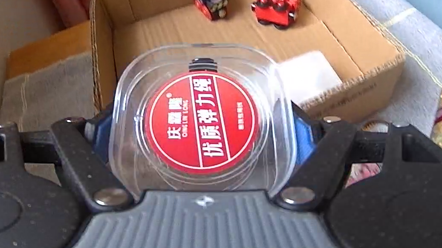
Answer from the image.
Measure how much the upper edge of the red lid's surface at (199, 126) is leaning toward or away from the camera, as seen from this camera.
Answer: away from the camera by 20 degrees
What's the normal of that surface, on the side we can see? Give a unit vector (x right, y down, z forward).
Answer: [0.02, -0.35, -0.94]
